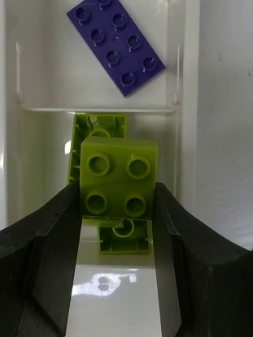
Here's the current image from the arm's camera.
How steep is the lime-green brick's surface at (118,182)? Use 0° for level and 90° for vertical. 8°.
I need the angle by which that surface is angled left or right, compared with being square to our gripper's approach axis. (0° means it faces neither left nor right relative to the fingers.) Left by 3°.
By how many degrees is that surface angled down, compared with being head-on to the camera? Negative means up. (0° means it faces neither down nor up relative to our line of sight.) 18
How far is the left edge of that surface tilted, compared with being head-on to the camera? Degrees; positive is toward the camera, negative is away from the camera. -5
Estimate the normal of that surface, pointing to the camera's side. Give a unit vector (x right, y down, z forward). [-0.06, 0.26, -0.96]
